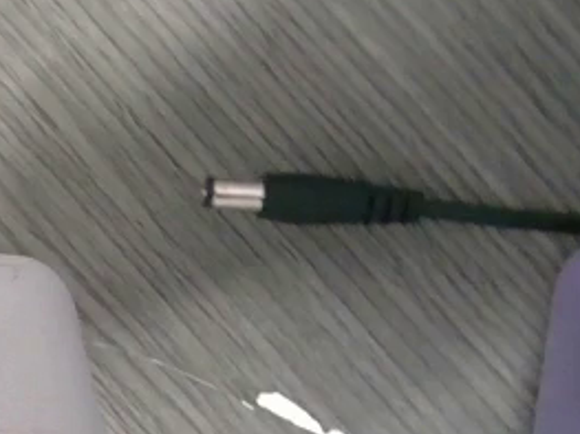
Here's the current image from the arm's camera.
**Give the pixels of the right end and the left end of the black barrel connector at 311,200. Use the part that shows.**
426,207 and 204,193

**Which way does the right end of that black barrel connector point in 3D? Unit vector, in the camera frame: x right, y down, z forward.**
[0.98, 0.10, 0.14]

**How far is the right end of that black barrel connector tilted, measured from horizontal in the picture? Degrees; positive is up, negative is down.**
-4

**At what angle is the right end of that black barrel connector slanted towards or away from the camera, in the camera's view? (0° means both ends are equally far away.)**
9° away

